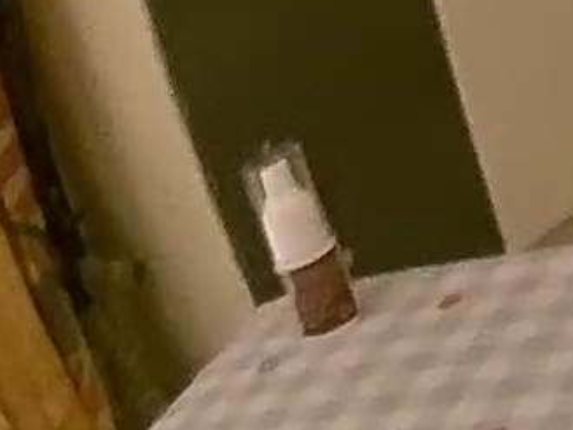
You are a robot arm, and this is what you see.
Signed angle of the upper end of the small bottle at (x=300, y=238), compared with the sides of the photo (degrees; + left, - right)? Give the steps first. Ends: upper (x=264, y=148); lower (x=339, y=328)
Result: 23
